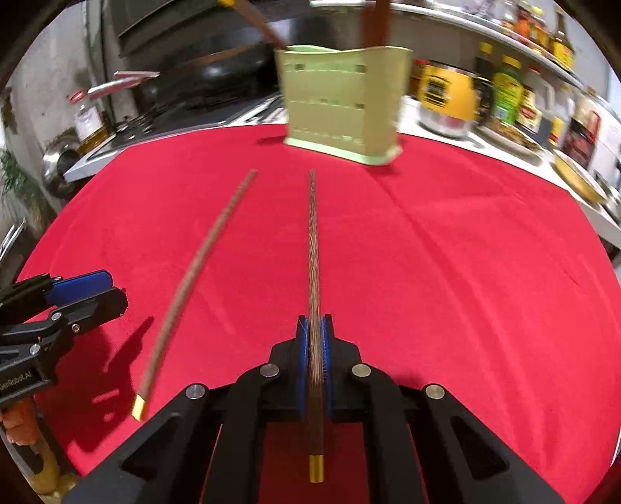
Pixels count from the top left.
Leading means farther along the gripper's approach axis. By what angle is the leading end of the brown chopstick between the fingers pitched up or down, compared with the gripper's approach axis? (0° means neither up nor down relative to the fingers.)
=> Up by 35 deg.
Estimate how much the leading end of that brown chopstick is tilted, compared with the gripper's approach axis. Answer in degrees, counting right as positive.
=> -1
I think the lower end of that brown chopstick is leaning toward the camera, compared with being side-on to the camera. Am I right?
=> Yes.
